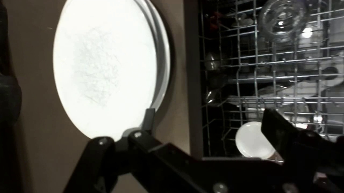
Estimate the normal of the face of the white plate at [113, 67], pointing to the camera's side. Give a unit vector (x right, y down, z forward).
x=-0.46, y=0.10, z=-0.88

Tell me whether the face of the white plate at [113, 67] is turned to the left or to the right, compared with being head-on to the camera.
left

